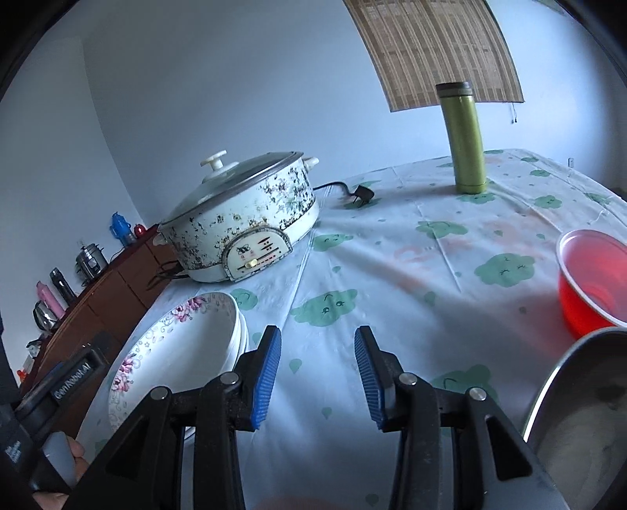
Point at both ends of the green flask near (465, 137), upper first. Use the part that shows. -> (452, 81) and (471, 194)
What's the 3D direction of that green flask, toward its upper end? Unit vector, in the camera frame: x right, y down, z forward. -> (-0.31, -0.83, -0.47)
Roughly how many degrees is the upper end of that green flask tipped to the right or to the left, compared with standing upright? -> 1 degree right.
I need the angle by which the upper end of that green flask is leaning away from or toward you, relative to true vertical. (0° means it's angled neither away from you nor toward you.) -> 1 degree away.
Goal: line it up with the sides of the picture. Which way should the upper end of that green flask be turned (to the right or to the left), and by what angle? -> Turn it 9 degrees right.
